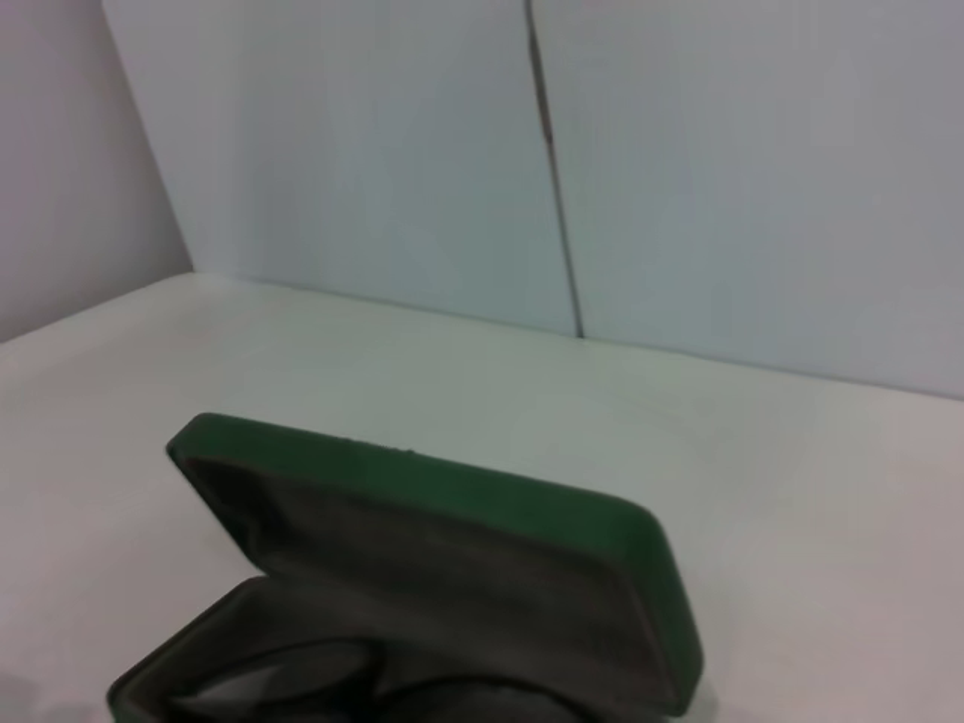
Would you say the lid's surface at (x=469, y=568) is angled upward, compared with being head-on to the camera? no
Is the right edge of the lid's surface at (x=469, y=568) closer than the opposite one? yes
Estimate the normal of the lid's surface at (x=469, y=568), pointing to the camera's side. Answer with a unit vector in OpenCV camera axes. x=-0.47, y=0.69, z=-0.55
